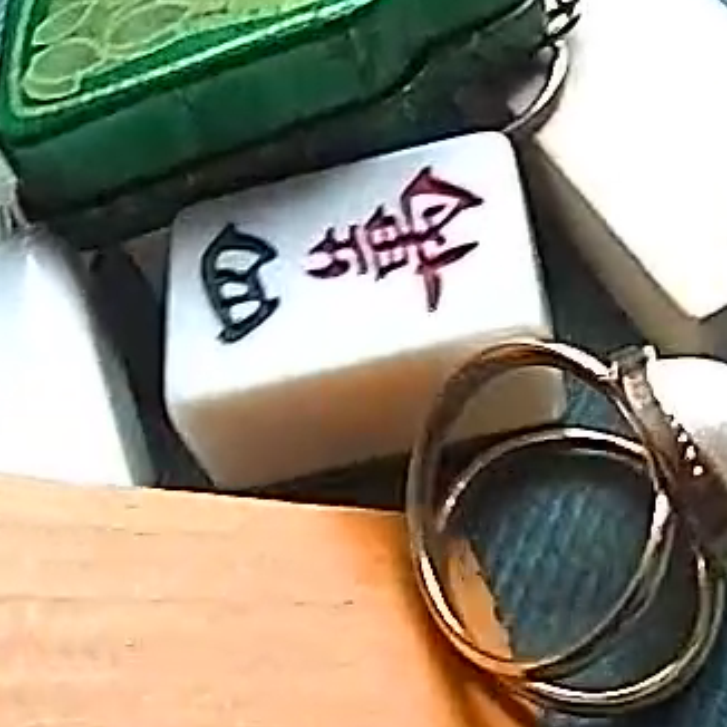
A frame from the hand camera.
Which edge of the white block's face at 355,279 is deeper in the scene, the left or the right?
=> Left.
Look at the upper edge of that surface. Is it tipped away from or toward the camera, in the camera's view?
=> Away.
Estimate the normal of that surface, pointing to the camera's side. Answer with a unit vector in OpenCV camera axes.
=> [-0.29, -0.58, -0.77]
